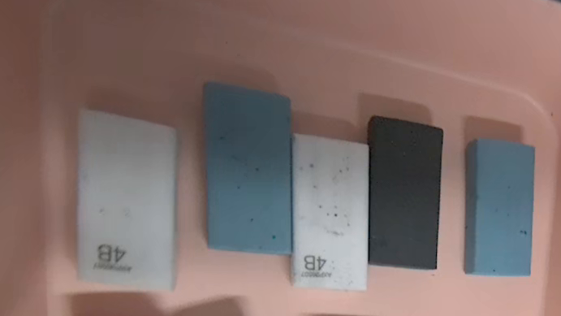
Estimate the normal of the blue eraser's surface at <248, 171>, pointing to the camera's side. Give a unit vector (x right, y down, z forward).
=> [0.09, -0.19, -0.98]
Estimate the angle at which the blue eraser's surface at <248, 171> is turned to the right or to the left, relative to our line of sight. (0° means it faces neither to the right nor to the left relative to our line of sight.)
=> 2 deg to the right
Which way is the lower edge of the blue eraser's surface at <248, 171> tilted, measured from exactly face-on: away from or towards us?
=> towards us
